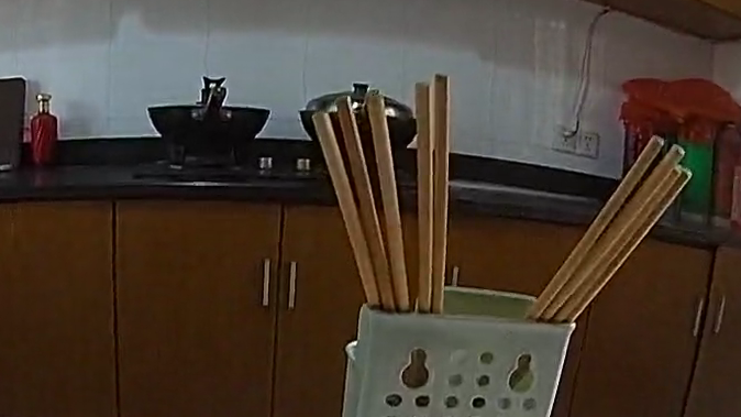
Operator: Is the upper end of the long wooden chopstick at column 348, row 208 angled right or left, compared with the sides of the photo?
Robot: Left
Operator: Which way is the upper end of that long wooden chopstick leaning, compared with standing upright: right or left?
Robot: Left
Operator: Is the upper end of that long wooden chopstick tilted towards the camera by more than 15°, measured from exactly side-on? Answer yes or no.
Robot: Yes
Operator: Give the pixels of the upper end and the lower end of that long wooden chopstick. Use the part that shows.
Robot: column 318, row 110 and column 375, row 307
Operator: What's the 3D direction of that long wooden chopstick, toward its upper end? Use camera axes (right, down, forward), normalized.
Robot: x=-0.21, y=-0.84, z=-0.50
